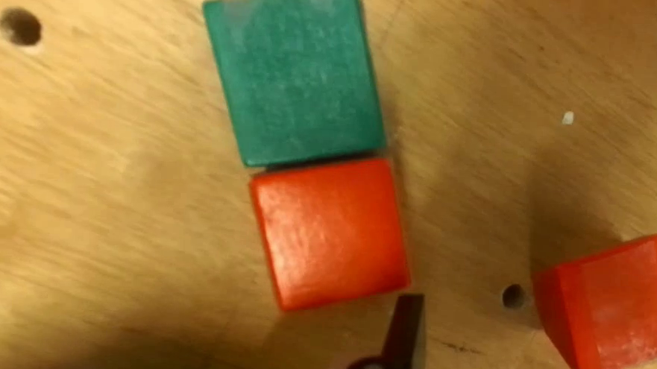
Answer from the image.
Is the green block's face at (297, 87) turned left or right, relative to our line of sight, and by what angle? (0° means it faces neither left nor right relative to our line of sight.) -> 2° left
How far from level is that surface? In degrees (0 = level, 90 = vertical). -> 0°
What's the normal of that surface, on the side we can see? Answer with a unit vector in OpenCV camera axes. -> x=0.00, y=0.03, z=-1.00
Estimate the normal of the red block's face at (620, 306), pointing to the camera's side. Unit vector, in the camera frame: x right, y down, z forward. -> x=-0.08, y=0.05, z=-1.00
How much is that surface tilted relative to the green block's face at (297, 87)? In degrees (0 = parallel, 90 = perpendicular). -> 5°
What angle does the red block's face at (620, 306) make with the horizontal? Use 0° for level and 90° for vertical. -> 5°
